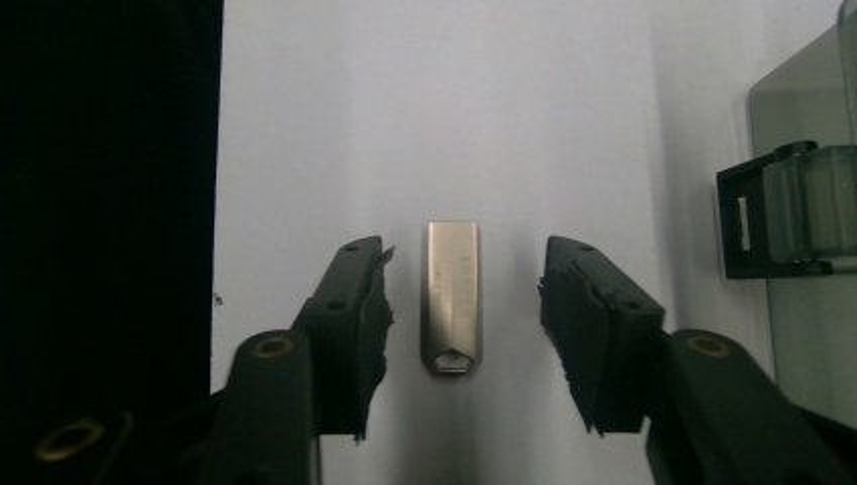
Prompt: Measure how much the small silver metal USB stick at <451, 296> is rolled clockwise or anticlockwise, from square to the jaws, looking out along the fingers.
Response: 2 degrees clockwise

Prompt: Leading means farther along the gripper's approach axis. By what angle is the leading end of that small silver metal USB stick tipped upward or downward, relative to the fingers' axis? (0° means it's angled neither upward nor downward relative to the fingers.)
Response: 61 degrees upward

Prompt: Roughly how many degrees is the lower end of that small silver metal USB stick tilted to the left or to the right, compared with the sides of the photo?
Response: 2 degrees to the left

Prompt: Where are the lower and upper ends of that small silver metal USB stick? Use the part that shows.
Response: <449, 372> and <453, 223>

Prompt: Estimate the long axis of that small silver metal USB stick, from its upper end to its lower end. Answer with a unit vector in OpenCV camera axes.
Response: [-0.04, 0.98, -0.19]

